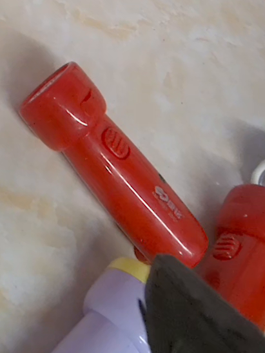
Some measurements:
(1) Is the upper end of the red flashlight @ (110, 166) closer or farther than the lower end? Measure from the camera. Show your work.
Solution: Ends: upper (43, 82); lower (191, 268)
Axis, lower to upper (right, down, forward): [-0.58, -0.73, -0.37]
Result: Closer
